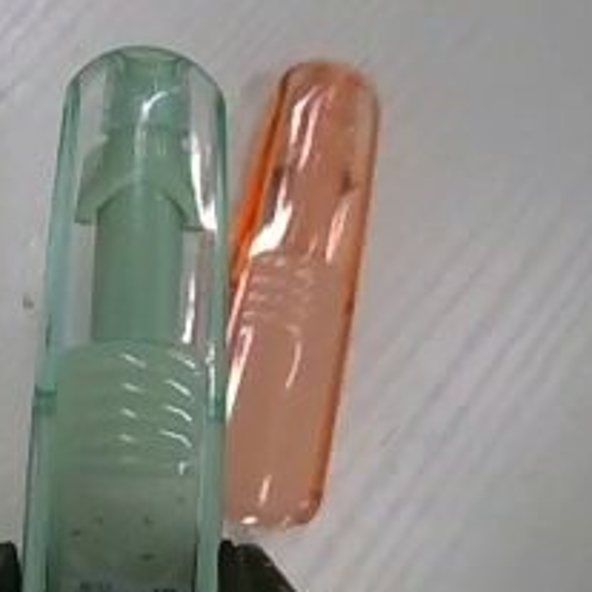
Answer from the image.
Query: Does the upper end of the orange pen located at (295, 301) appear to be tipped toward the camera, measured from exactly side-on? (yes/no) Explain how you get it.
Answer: Ends: upper (317, 62); lower (274, 528)
Axis, lower to upper (right, down, forward): (0.08, -0.99, 0.14)
Result: no
